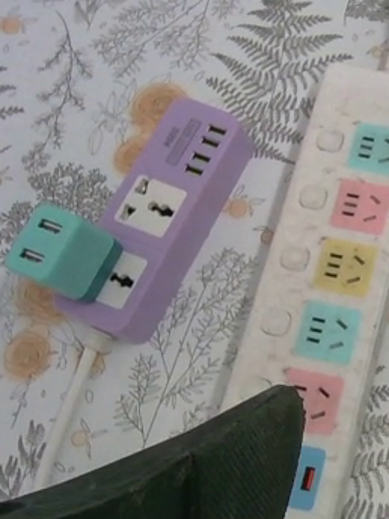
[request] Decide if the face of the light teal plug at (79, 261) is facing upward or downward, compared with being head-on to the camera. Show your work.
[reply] Normal (right, down, forward): (0.80, 0.35, -0.48)
Result: Downward.
